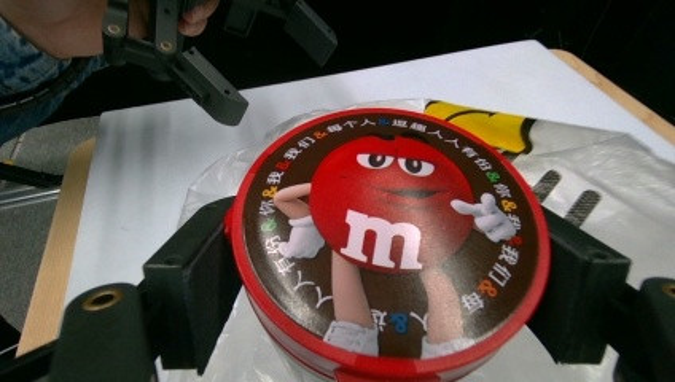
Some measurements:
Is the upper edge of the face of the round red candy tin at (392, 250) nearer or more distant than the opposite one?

more distant

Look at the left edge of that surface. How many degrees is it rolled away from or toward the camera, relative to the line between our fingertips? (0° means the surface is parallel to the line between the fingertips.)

1 degree toward

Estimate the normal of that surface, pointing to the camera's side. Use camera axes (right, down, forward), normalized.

[0.02, -0.61, -0.79]

